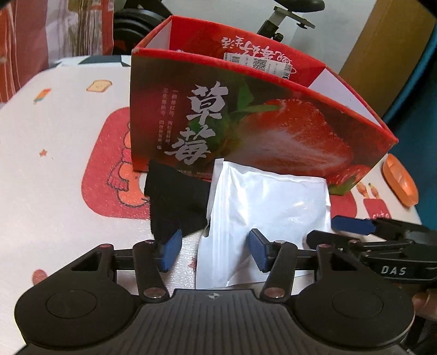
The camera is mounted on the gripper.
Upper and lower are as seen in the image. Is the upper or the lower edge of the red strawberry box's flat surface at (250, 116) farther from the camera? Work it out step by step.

Normal (right, down, forward): [0.07, 0.78, -0.63]
Result: Lower.

